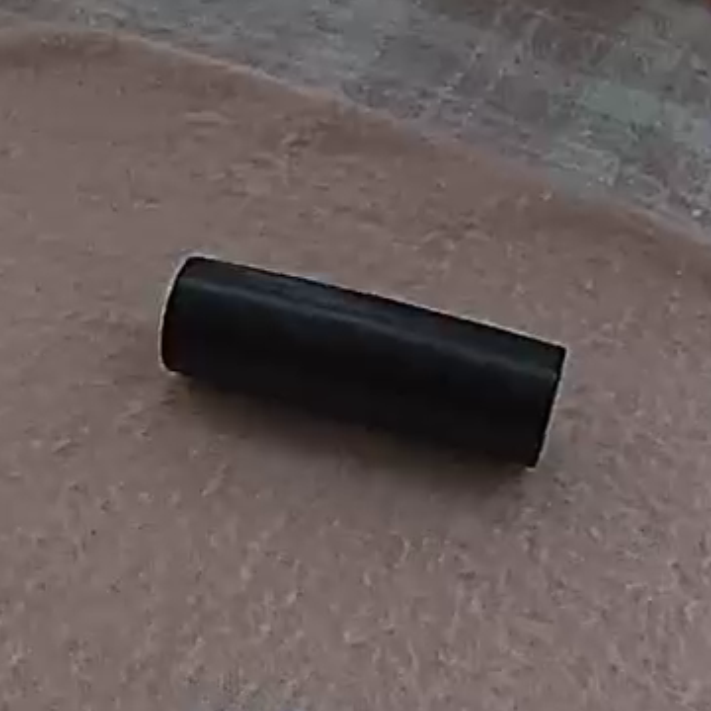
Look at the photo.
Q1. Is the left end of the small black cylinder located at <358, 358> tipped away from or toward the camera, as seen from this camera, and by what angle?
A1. away from the camera by 9 degrees

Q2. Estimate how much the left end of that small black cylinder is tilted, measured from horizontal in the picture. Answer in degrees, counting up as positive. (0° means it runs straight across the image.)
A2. 16

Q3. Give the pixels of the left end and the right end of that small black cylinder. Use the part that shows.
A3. <165, 307> and <549, 415>

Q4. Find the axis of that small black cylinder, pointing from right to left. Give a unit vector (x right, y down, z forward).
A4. [-0.95, -0.26, 0.15]

